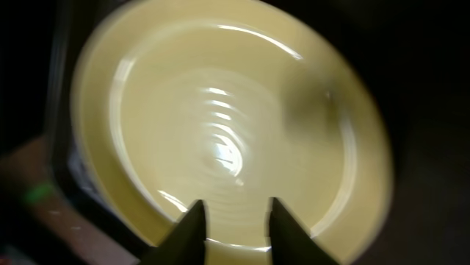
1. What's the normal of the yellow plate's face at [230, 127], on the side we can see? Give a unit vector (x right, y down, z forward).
(-0.31, 0.40, -0.86)
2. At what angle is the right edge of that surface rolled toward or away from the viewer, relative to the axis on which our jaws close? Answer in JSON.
{"direction": "toward", "degrees": 18}
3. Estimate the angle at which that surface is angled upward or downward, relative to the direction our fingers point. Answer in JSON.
{"direction": "none", "degrees": 0}
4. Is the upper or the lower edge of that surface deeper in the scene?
Lower
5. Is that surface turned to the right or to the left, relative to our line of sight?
Left
